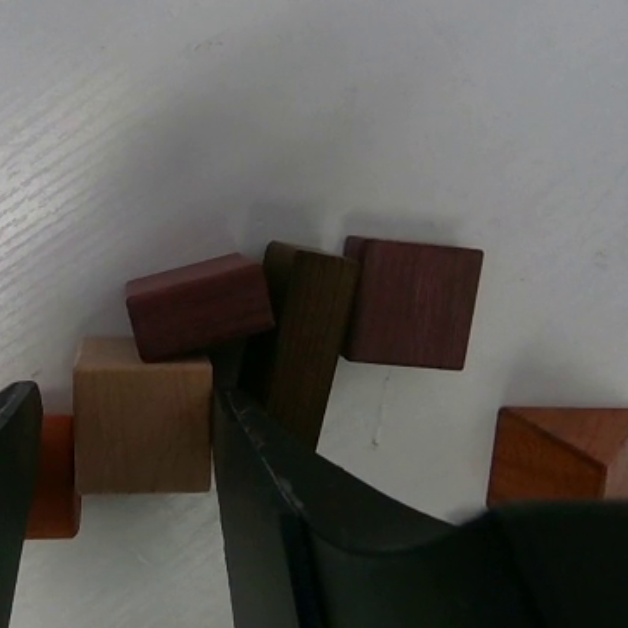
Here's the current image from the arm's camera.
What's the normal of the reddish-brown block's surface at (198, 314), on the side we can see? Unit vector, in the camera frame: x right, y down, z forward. x=0.24, y=0.16, z=-0.96
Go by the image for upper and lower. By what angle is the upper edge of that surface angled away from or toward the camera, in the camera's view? 9° toward
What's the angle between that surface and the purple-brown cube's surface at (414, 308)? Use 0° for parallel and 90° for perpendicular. 4°
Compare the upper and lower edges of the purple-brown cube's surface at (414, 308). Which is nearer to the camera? upper
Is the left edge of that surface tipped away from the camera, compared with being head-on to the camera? no
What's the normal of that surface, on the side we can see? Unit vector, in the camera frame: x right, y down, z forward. x=0.31, y=0.15, z=-0.94
